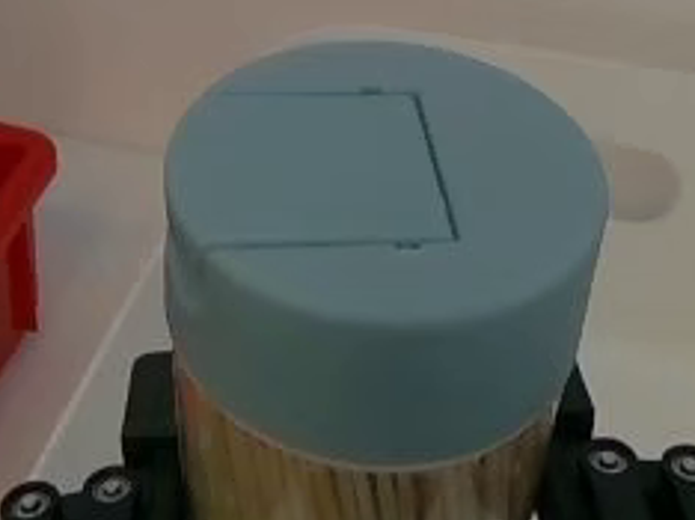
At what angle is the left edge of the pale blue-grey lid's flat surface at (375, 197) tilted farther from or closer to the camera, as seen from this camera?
closer by 6 deg
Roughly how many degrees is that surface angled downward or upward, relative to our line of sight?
up by 49 deg
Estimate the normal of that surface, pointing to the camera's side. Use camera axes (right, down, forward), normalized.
[0.05, -0.72, -0.69]
